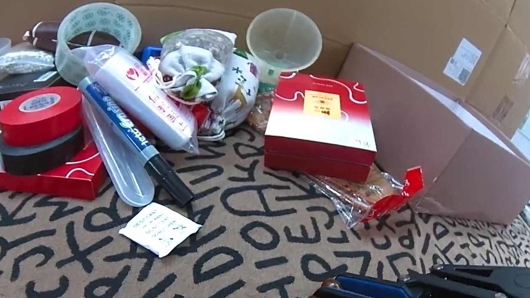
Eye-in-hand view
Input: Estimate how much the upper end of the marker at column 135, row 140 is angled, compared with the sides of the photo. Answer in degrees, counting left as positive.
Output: 40
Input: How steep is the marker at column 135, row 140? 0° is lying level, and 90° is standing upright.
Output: 24 degrees
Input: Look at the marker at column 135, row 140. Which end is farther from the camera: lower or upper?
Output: the upper end
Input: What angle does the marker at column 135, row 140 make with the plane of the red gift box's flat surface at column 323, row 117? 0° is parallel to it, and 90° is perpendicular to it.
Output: 30 degrees
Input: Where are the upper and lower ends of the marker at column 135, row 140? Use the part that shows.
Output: column 85, row 77 and column 188, row 202
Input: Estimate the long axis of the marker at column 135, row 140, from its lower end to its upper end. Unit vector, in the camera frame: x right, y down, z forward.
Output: (-0.65, -0.75, 0.10)
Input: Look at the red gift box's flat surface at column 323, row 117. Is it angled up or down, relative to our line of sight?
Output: up
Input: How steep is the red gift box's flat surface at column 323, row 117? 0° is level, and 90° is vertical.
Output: 18 degrees
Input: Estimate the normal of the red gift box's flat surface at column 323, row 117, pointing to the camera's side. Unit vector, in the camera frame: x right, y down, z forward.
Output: (0.02, -0.77, -0.64)
